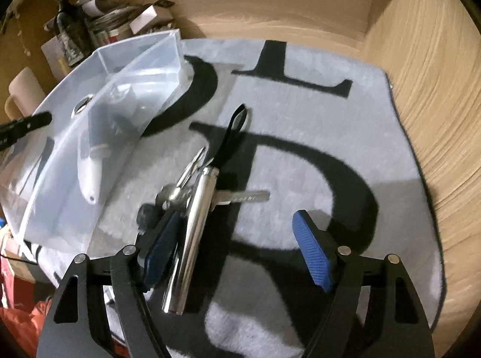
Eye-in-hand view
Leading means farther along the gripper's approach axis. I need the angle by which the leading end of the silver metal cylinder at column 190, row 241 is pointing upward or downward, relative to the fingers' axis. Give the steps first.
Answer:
Ends: upper column 212, row 166; lower column 172, row 314
Axis, lower to upper (right, down, forward): x=0.18, y=-0.87, z=0.46
Fingers: x=-0.03, y=-0.32, z=0.95
Result: Upward by 44 degrees.
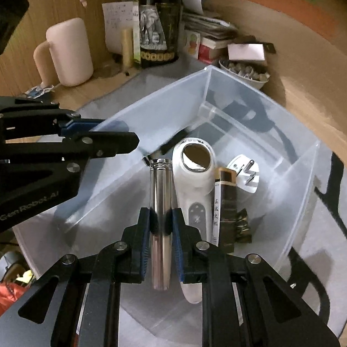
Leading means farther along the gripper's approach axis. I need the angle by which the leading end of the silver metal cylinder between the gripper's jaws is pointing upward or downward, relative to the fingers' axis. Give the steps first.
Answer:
Ends: upper column 160, row 158; lower column 162, row 290
Axis, lower to upper (right, down, forward): x=-0.02, y=-0.99, z=0.11
Fingers: x=-0.09, y=-0.26, z=0.96
Result: Upward by 68 degrees.
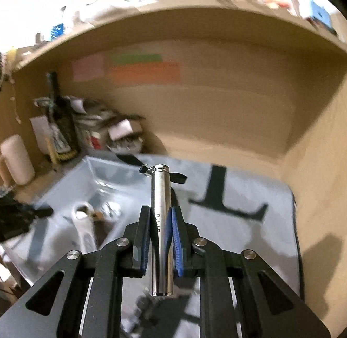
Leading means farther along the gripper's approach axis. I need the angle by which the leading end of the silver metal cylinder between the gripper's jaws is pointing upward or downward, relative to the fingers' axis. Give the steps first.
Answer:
Ends: upper column 160, row 164; lower column 162, row 296
Axis, lower to upper (right, down, forward): x=-0.06, y=-0.82, z=0.57
Fingers: x=-0.09, y=-0.23, z=0.97
Result: Upward by 42 degrees.
